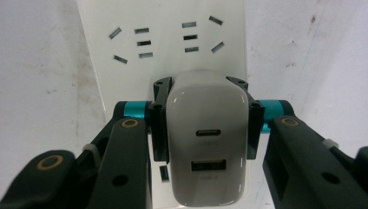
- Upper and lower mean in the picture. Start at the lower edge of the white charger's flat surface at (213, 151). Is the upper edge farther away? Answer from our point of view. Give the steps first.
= Normal (right, down, forward): (0.01, 0.23, -0.97)
Result: No
